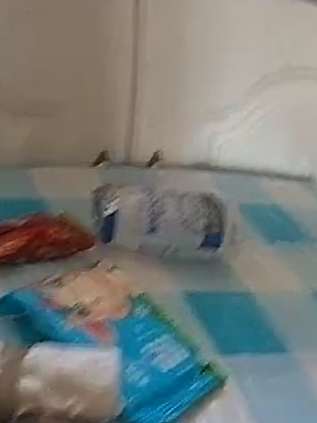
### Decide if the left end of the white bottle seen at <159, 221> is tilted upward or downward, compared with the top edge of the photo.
upward

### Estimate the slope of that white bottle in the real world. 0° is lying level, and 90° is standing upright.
1°

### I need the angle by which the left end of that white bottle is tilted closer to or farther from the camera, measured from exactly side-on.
closer to the camera by 12°

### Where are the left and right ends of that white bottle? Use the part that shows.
<91, 212> and <225, 233>

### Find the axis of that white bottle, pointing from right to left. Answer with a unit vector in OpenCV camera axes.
[-0.97, -0.11, -0.20]

